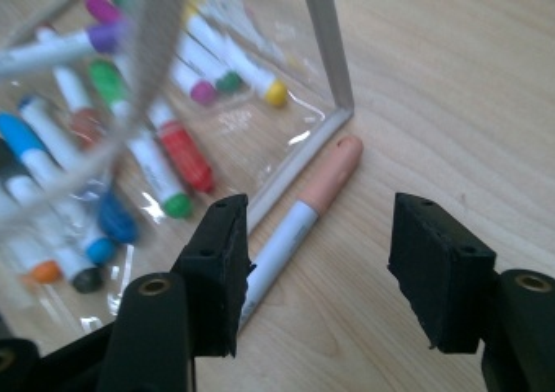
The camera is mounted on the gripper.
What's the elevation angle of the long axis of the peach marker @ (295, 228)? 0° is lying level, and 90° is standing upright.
0°
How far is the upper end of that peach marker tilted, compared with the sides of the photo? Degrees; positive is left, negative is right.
-34
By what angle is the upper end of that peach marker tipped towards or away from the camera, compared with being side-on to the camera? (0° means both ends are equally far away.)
6° away
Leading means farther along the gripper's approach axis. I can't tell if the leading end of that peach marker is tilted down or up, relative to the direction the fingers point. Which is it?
up
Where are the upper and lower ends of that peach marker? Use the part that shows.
(357, 137) and (230, 323)
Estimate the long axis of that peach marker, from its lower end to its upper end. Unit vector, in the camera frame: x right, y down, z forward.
[0.57, -0.81, 0.15]
